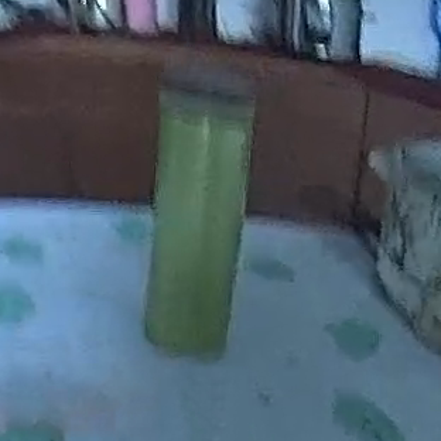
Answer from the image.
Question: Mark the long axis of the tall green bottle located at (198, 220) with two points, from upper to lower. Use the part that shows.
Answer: (208, 84) and (181, 356)

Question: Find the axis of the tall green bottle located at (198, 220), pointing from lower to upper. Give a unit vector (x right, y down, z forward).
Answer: x=0.14, y=-0.94, z=-0.30

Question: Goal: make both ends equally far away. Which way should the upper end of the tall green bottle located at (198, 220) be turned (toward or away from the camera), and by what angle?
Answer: turn it 18° away from the camera

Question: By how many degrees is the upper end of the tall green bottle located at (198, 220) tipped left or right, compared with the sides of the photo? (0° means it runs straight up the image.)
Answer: 6° right

